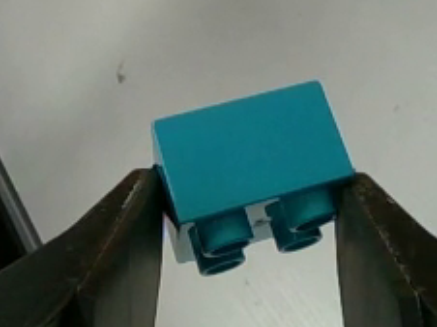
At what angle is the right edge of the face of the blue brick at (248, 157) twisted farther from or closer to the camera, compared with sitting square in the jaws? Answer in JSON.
{"direction": "farther", "degrees": 3}
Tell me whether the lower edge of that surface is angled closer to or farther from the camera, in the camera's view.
closer
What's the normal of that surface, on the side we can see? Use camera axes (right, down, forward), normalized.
(0.00, -0.38, -0.93)
